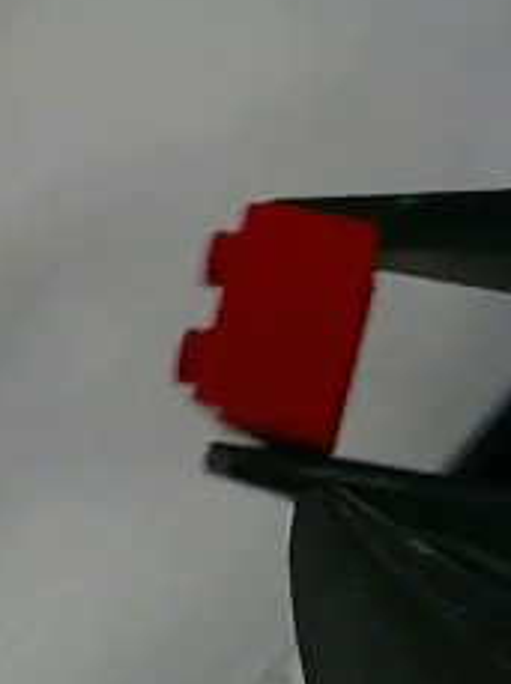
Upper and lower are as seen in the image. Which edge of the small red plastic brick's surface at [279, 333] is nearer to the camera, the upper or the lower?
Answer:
the lower edge
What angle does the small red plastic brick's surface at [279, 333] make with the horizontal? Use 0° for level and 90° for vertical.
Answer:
54 degrees
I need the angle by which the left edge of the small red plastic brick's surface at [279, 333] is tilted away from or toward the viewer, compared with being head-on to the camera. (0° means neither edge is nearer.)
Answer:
2 degrees away from the viewer
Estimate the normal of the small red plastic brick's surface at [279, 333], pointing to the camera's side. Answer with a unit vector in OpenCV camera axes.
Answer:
x=-0.06, y=-0.22, z=-0.97
